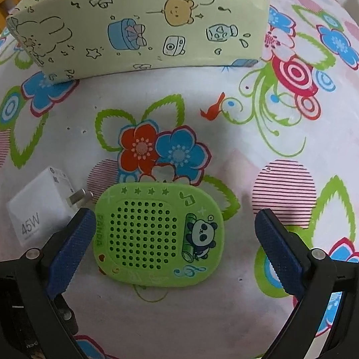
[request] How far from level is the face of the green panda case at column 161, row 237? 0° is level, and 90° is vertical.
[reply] 1 deg
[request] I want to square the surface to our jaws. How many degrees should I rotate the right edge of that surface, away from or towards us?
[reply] Turn it away from us by 4 deg
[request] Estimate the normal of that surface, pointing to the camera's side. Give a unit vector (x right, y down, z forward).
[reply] (-0.05, -0.17, -0.98)
